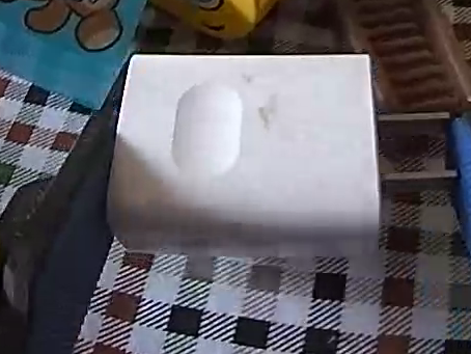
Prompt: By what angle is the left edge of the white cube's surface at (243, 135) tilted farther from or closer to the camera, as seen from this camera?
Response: Farther by 6 deg.

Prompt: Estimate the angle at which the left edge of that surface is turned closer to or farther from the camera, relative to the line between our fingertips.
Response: Farther by 3 deg.

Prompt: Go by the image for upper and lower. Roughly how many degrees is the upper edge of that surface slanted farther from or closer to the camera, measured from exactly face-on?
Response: Farther by 26 deg.

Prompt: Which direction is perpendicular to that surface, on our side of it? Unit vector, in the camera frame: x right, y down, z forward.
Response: x=-0.11, y=-0.38, z=-0.92

